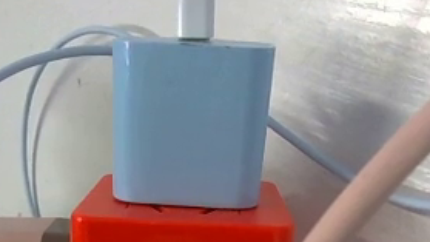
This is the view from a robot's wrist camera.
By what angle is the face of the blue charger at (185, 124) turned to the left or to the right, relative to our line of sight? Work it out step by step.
Normal (right, down, forward): (-0.04, 0.04, -1.00)
Result: left by 5°
